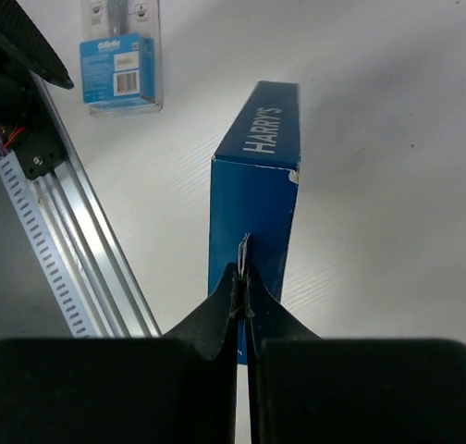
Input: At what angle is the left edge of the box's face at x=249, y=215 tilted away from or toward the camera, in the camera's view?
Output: Away by 6°
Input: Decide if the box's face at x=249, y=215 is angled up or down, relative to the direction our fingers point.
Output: Up
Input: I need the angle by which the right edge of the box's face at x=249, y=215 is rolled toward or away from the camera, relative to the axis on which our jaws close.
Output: Toward by 6°
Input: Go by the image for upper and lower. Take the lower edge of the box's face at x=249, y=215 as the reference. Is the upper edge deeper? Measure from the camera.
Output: No
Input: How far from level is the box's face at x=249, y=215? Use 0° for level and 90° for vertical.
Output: 25°
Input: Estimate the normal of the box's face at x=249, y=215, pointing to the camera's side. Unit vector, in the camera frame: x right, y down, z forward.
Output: [-0.13, 0.48, -0.87]
